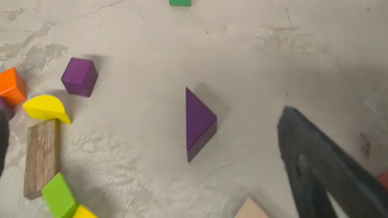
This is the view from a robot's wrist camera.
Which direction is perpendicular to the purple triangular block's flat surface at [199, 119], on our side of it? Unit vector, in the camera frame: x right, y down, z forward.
(-0.05, -0.43, -0.90)
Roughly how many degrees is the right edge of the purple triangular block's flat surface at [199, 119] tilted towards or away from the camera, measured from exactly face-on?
Towards the camera by 2°
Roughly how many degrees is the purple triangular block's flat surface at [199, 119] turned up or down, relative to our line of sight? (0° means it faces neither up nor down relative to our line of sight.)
Up by 24°
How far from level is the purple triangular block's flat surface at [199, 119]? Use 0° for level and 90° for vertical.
2°
